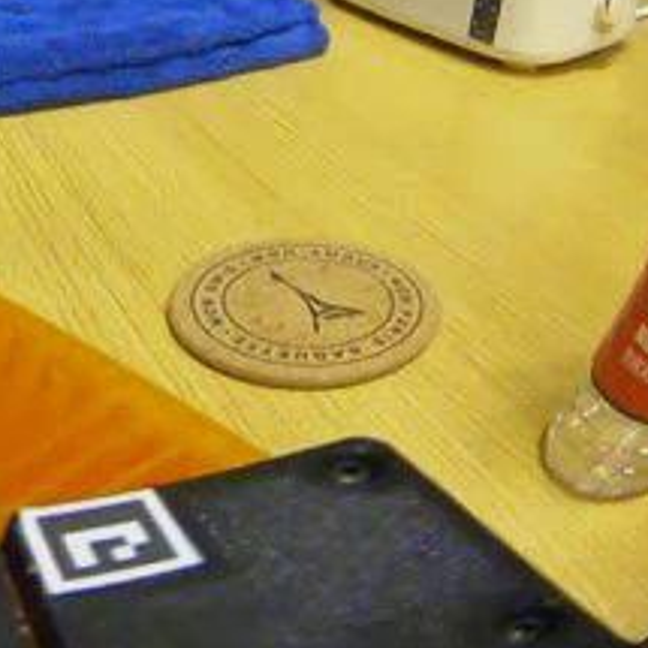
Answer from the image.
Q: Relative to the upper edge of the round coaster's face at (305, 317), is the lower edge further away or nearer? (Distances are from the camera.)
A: Nearer.
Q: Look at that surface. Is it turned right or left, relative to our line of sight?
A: Right.
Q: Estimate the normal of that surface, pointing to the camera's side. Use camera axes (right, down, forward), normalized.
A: x=0.17, y=-0.78, z=-0.60
